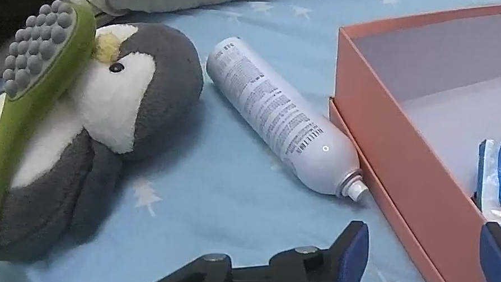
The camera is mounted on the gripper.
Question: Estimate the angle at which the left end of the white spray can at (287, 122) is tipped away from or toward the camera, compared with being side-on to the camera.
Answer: Away by 33°.

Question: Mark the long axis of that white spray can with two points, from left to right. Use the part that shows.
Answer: (213, 48) and (364, 194)

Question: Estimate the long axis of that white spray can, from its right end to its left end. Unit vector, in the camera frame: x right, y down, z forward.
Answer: (-0.58, -0.60, 0.54)

